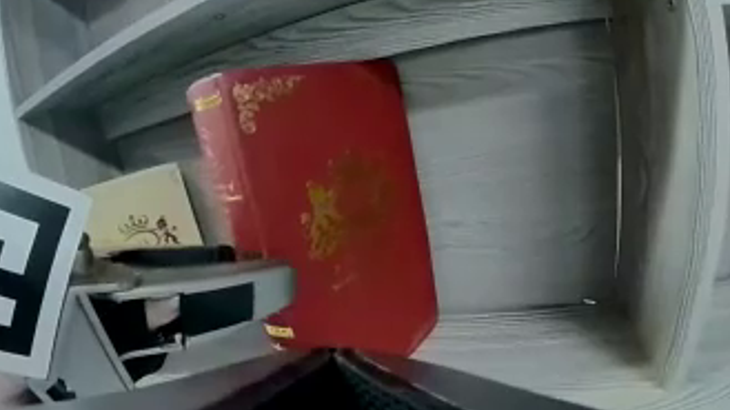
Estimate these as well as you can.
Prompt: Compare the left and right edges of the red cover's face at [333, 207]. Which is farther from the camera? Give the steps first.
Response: Normal (right, down, forward): (0.76, 0.03, -0.65)
Result: right

